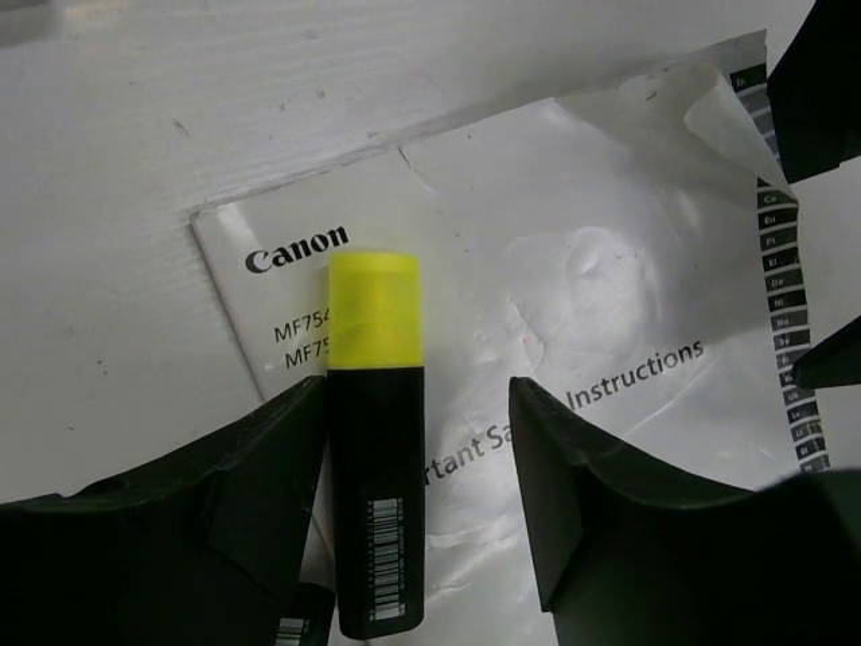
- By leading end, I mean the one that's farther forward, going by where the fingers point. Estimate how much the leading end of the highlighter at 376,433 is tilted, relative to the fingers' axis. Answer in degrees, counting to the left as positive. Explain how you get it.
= Ends: upper 369,252; lower 384,637
Axis, lower to upper (right, down, forward): x=-0.04, y=-1.00, z=0.06
Fingers: x=0.00, y=-0.77, z=0.64
Result: 3
